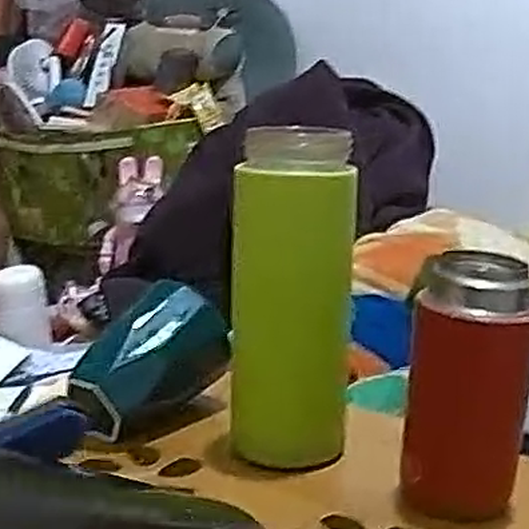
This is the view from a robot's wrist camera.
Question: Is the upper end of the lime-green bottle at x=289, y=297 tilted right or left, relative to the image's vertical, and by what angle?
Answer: 3° right.

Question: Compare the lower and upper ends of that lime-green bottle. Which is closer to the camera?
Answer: The upper end.

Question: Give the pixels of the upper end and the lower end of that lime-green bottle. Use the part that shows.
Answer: x=298, y=127 and x=283, y=469

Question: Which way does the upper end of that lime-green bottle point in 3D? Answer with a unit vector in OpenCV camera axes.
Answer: (0.03, -0.97, -0.22)

